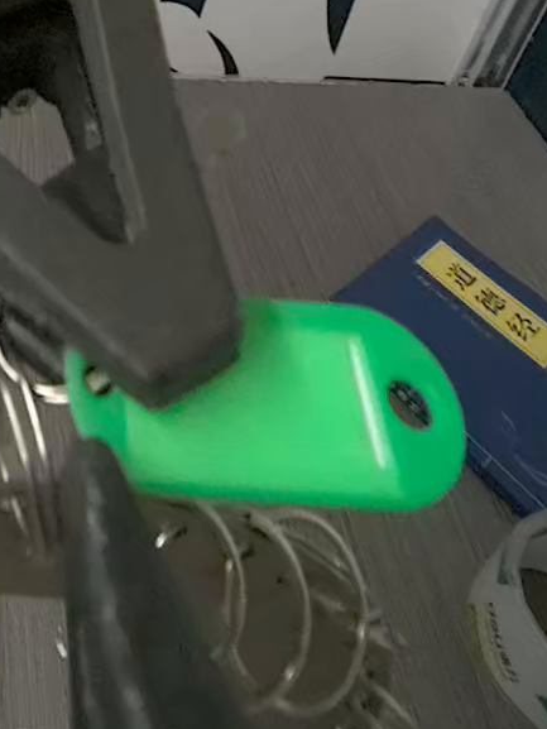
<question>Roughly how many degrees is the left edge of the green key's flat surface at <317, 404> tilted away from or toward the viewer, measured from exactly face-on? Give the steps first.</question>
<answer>Normal (right, down, forward): (0.36, -0.33, -0.87)
Result: toward by 25°</answer>
